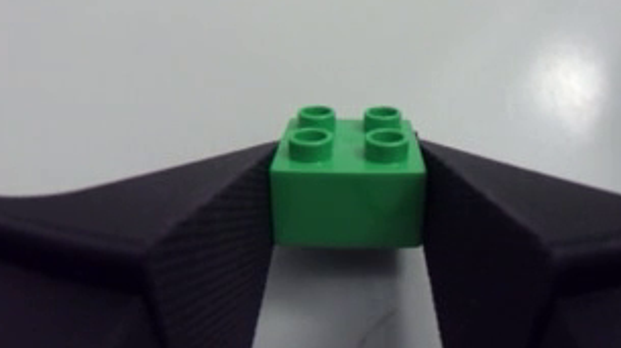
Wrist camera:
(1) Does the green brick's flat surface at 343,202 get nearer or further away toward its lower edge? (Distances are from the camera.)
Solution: further away
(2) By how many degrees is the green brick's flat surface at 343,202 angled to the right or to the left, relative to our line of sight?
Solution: to the left by 3 deg
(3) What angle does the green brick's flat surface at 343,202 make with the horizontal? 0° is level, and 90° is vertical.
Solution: 49 deg
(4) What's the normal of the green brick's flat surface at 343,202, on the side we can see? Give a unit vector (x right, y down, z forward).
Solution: [-0.11, 0.47, -0.88]
